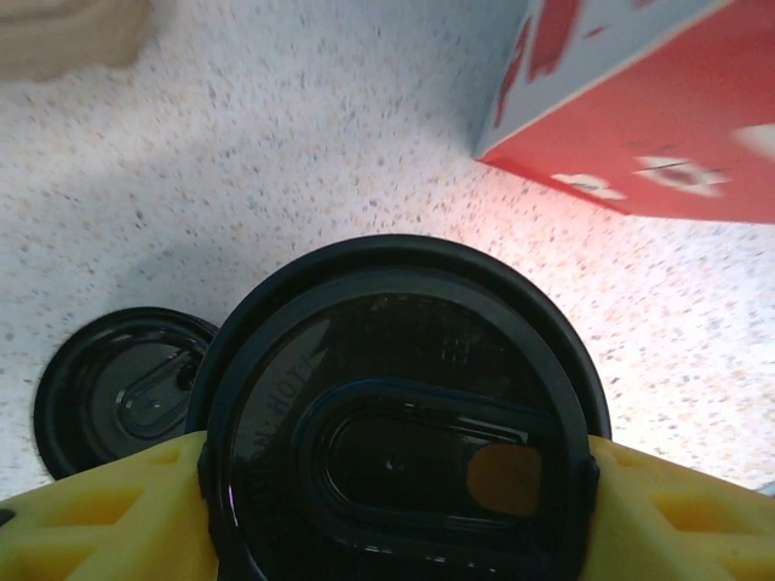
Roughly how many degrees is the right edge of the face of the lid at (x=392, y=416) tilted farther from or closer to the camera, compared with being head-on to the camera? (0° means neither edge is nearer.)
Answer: farther by 1°
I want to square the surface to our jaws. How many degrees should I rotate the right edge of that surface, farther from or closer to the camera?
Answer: turn it closer to the camera by 2°
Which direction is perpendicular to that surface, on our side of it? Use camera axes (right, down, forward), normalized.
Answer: [0.01, -0.16, -0.99]
